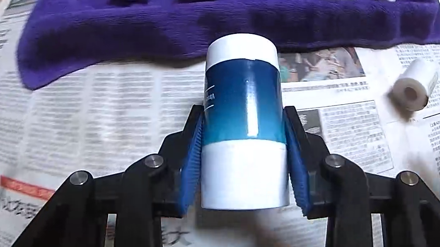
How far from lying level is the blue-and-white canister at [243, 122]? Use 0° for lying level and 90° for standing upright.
7°
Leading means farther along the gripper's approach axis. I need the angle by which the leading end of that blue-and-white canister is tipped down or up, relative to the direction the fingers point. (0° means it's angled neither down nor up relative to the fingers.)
46° up
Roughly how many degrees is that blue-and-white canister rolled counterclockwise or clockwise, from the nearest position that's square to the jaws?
4° counterclockwise
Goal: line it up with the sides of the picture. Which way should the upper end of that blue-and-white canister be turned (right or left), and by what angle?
Turn it 3° right
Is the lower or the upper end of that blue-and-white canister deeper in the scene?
The upper end
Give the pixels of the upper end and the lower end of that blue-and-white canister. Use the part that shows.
[239, 33] and [248, 209]
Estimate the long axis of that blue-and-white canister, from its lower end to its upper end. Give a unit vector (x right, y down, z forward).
[-0.02, -0.98, 0.21]
